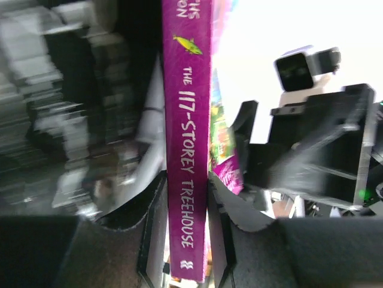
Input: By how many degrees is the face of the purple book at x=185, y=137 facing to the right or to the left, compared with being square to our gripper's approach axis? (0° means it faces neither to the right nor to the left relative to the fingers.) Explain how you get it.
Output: Normal (right, down, forward): (-0.07, 0.33, -0.94)
Fingers: (0.01, -0.76, 0.66)
Result: to the left by 4 degrees
